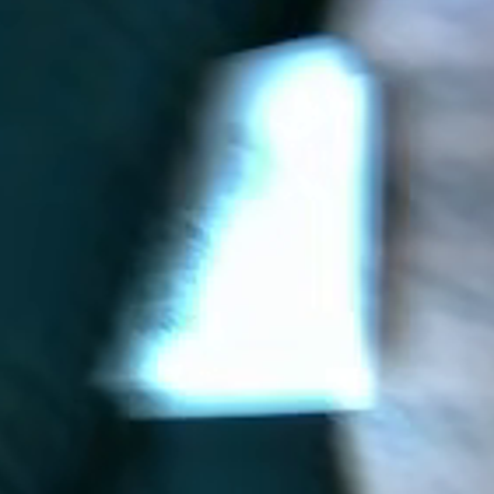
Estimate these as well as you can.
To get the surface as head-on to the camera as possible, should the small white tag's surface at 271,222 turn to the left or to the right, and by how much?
turn it right by 1 degree
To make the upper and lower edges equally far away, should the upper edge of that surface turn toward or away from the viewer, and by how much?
turn it away from the viewer by 5 degrees
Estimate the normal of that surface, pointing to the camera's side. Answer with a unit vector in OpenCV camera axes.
[-0.04, 0.10, -0.99]
